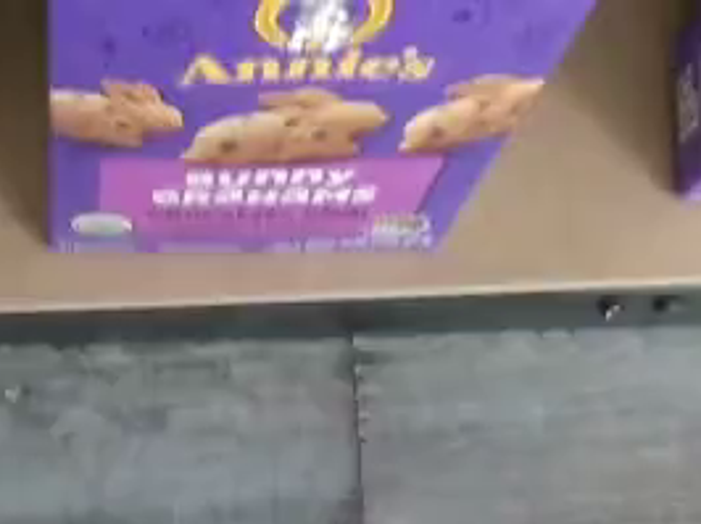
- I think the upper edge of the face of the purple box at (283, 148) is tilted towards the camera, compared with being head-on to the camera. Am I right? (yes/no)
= Yes.
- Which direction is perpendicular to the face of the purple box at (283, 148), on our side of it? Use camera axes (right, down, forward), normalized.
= (0.04, 0.94, -0.34)
